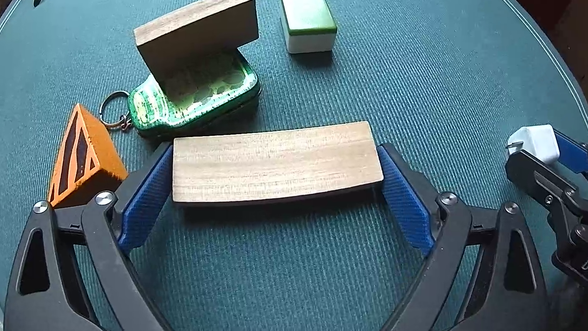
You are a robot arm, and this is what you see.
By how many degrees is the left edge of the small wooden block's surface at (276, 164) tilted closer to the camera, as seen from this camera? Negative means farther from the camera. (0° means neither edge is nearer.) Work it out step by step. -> Normal (right, down, forward): (0.09, -0.26, -0.96)
Result: 2
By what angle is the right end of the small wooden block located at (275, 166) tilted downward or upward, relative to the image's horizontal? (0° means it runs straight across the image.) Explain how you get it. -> Ends: right (380, 153); left (171, 169)
Result: 4° upward
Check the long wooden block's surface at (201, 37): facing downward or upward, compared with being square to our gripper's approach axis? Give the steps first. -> Normal (right, down, forward): (0.55, 0.78, -0.29)
Fingers: (-0.08, -0.59, 0.80)
Result: downward
